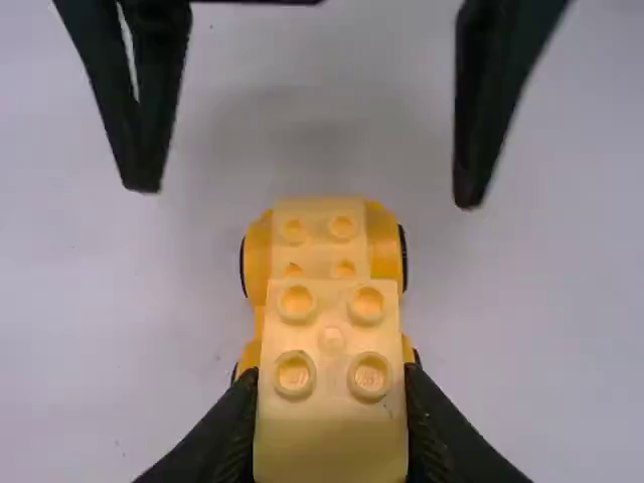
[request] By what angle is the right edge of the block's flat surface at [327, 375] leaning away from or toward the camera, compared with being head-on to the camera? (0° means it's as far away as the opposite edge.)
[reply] 1 degree toward the camera
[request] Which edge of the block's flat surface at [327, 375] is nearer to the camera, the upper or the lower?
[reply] the lower edge
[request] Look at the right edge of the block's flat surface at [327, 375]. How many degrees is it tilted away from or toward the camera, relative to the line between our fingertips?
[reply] 0 degrees
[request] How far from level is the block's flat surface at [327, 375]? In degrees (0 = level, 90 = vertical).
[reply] 4 degrees
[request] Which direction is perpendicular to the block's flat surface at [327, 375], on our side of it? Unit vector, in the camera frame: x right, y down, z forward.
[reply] (-0.03, -0.49, -0.87)
